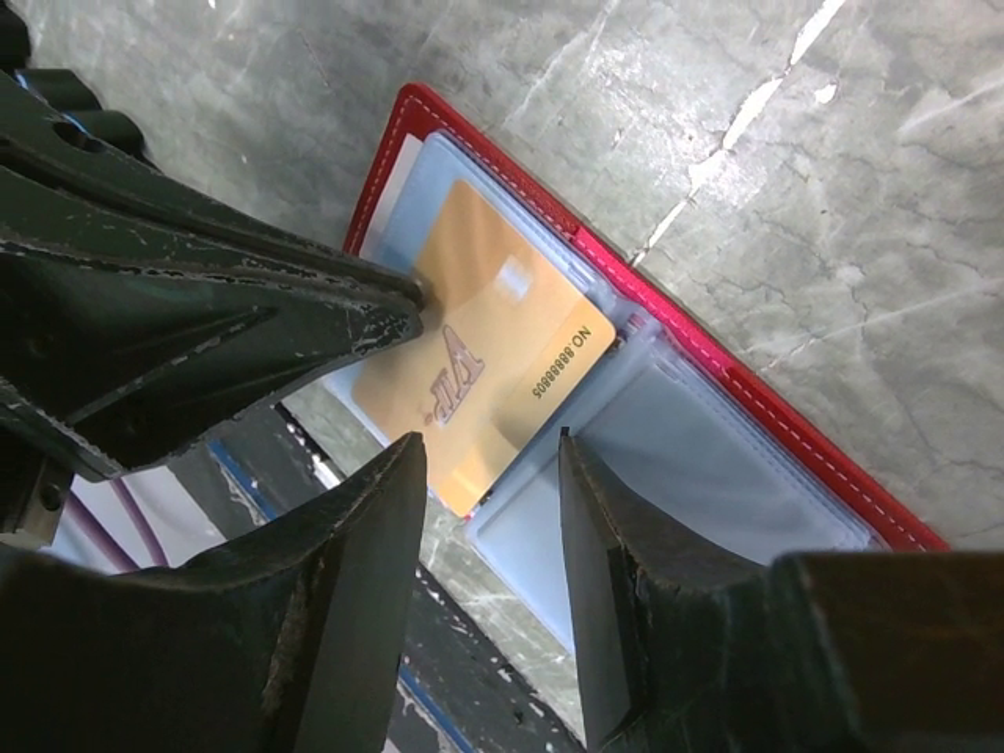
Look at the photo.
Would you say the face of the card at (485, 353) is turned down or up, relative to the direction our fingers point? Up.
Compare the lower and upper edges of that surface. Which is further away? The lower edge.
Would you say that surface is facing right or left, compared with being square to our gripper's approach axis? Left.
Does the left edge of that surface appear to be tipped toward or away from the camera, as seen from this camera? Away from the camera.
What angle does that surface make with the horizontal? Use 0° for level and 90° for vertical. 4°.
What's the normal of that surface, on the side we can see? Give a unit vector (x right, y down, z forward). (-0.58, 0.30, -0.76)
